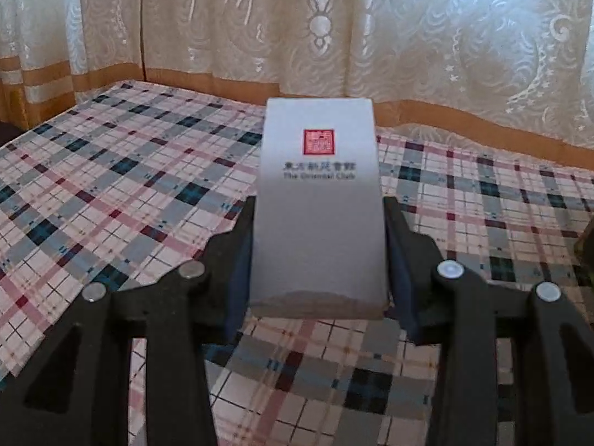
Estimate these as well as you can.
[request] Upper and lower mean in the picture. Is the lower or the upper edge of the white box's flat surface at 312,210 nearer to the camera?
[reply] Lower
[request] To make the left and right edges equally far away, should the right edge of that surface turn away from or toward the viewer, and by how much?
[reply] Turn it away from the viewer by 1 degree
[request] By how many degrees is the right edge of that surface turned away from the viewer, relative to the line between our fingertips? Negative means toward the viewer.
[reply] 0
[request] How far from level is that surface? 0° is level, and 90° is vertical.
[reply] 28 degrees
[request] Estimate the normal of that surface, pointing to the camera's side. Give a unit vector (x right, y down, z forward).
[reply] x=-0.05, y=-0.33, z=-0.94
